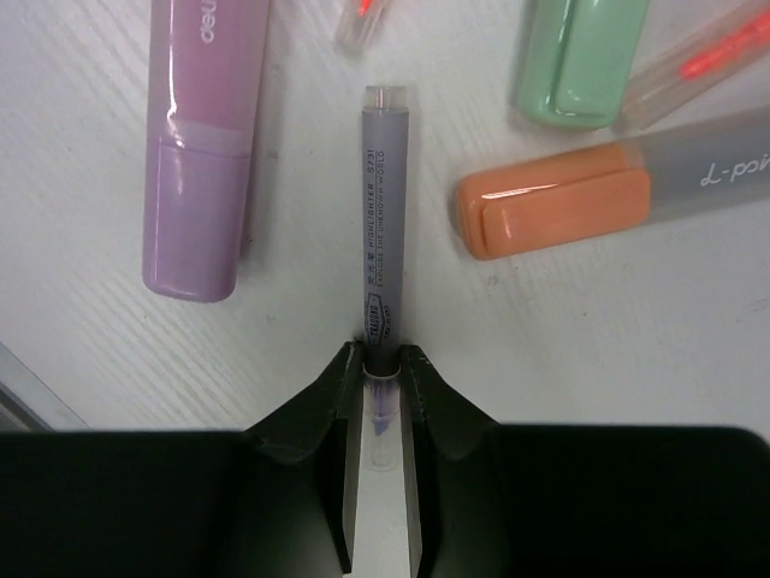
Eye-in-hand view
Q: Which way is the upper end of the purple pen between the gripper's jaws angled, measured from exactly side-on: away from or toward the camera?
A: toward
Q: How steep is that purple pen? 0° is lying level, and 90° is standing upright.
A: 2°
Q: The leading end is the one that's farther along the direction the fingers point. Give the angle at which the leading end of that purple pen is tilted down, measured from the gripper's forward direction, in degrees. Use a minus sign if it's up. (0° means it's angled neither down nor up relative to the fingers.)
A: -69
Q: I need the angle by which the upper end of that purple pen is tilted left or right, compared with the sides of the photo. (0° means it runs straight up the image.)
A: right by 1°
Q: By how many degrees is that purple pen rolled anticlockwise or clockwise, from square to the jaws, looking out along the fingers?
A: clockwise by 2°
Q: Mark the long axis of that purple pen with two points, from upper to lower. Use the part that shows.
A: 386,87 and 380,470
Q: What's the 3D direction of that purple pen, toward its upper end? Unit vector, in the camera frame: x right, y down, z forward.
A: x=0.01, y=-0.88, z=-0.47
